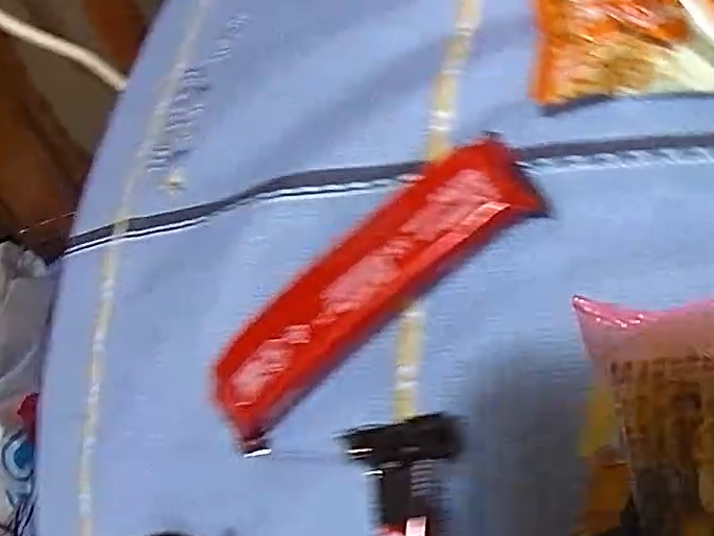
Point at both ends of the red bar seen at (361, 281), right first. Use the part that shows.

(519, 161) and (217, 415)

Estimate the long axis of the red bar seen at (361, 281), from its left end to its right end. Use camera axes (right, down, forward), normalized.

x=0.78, y=-0.59, z=-0.21

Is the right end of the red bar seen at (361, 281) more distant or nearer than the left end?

nearer

